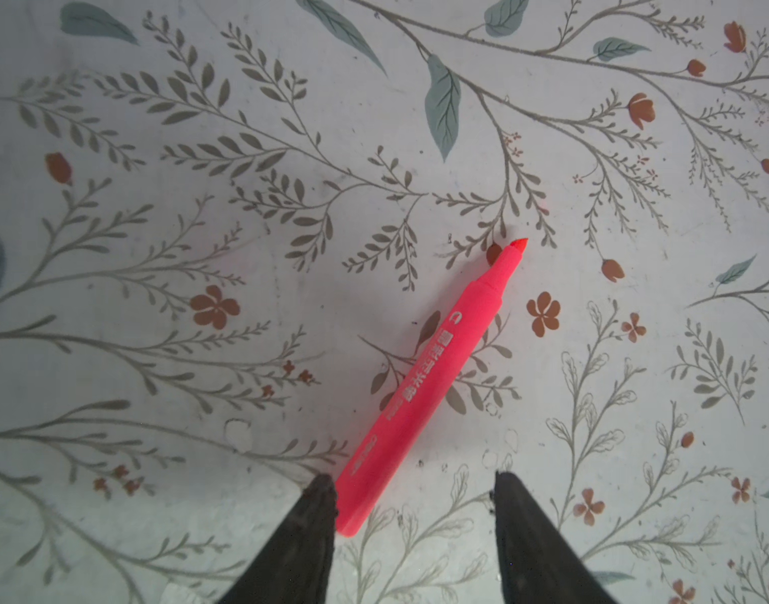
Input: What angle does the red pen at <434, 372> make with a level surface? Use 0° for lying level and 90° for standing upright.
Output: 1 degree
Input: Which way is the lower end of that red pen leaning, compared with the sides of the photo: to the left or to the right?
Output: left
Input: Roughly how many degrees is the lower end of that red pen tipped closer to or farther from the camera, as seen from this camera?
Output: 4 degrees closer
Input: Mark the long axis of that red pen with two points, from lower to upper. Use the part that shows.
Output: <331, 525> and <524, 237>
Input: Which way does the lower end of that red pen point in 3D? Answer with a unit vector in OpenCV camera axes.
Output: [-0.61, 0.78, -0.12]
